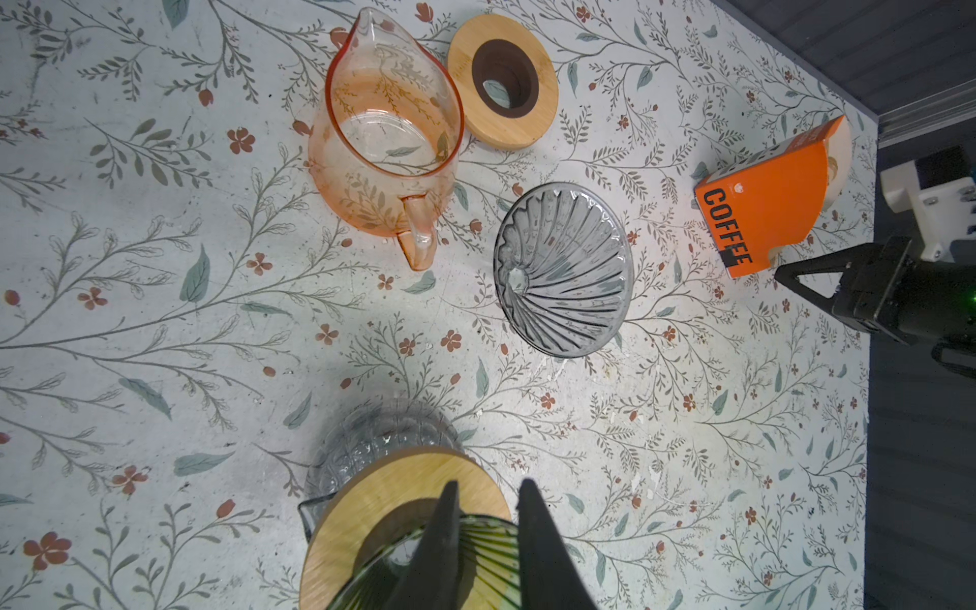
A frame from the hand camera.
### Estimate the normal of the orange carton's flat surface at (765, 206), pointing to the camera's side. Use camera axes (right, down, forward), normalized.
x=-0.80, y=0.46, z=-0.38

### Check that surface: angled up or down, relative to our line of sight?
down

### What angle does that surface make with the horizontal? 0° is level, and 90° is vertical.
88°

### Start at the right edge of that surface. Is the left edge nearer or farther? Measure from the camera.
farther

